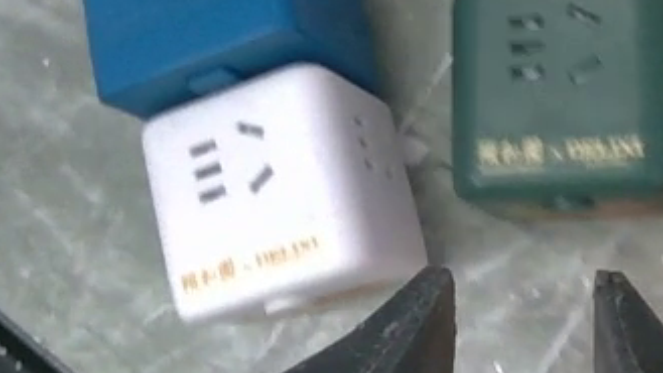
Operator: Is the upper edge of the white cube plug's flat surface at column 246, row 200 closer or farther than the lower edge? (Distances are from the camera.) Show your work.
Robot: Normal (right, down, forward): x=-0.42, y=-0.15, z=-0.90
Result: Farther.
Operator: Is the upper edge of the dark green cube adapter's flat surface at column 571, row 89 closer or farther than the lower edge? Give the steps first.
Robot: Normal (right, down, forward): x=-0.39, y=-0.15, z=-0.91
Result: Farther.
